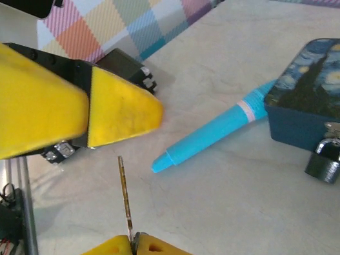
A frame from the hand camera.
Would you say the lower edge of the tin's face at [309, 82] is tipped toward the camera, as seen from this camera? yep
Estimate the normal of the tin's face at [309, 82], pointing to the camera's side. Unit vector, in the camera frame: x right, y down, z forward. [-0.38, -0.64, -0.67]
